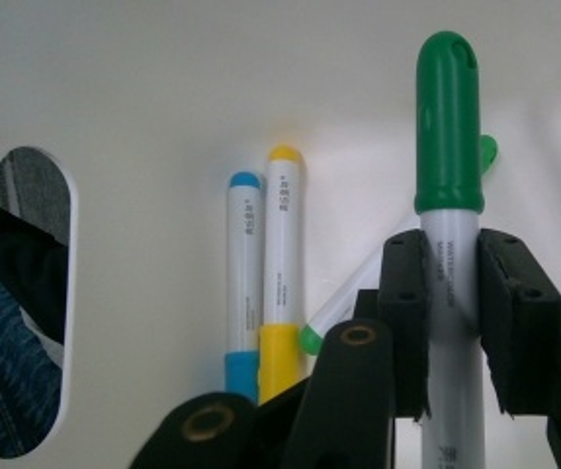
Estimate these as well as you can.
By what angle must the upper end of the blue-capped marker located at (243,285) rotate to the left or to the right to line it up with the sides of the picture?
Turn it left by 1 degree.

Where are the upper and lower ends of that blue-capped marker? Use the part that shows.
(245,173) and (242,403)

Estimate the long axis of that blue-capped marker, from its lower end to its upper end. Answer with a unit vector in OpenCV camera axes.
(0.00, -0.97, 0.24)

